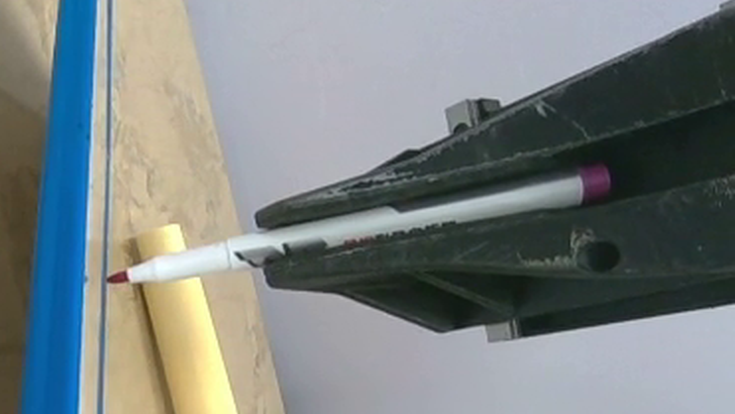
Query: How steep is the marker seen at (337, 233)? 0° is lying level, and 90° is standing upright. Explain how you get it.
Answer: Ends: right (609, 177); left (107, 279)
Axis, left to right (right, down, forward): (0.97, -0.18, 0.16)
Up: (0.97, -0.22, -0.07)
Result: 77 degrees
